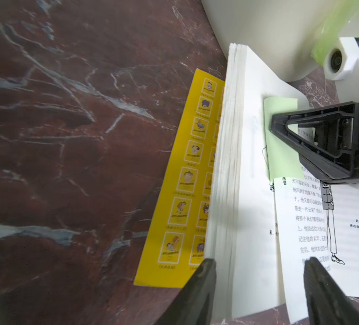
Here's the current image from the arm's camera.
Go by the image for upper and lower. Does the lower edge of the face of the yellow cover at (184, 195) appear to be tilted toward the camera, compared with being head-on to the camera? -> yes
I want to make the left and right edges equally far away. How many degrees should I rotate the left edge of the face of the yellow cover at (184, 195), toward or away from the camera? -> turn it 15 degrees away from the camera
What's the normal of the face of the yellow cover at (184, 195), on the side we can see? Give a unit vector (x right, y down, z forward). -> [0.24, -0.28, -0.93]
